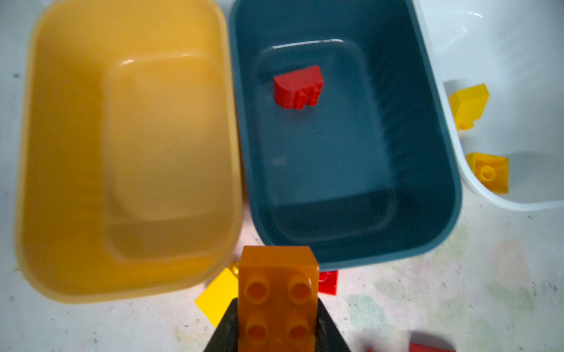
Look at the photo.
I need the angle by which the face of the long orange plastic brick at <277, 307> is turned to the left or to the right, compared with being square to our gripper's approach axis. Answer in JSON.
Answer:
{"direction": "left", "degrees": 1}
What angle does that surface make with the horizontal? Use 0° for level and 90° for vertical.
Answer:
10°.
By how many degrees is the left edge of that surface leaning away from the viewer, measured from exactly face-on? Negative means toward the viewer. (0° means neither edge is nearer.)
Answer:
0
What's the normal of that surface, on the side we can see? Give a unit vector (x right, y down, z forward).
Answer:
[0.03, -0.01, -1.00]
